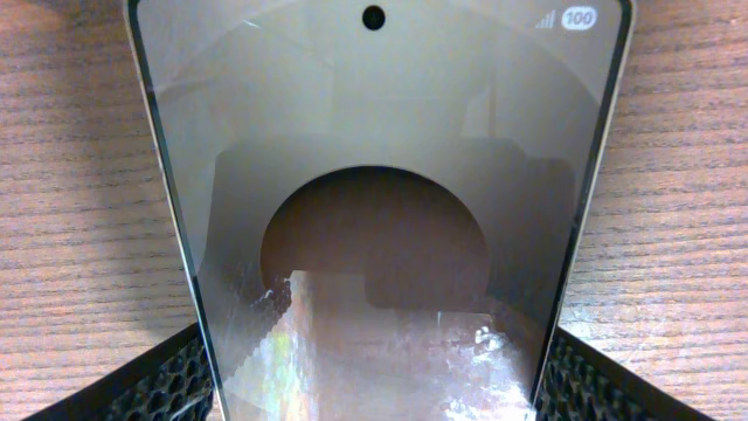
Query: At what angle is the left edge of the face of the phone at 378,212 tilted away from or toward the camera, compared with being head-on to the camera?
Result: 0 degrees
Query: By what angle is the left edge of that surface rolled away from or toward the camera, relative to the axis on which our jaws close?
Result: 0 degrees
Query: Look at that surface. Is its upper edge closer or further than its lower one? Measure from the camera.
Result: Closer
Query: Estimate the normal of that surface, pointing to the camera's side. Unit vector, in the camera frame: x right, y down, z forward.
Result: [0.00, 0.40, -0.92]
